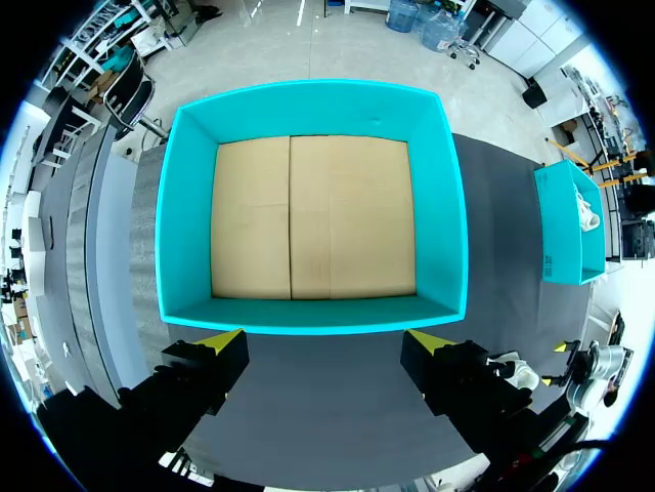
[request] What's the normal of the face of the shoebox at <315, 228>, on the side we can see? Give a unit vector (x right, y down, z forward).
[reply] [0.03, -0.03, -1.00]
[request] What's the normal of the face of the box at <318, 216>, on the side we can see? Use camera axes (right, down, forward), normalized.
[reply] [0.03, -0.03, -1.00]
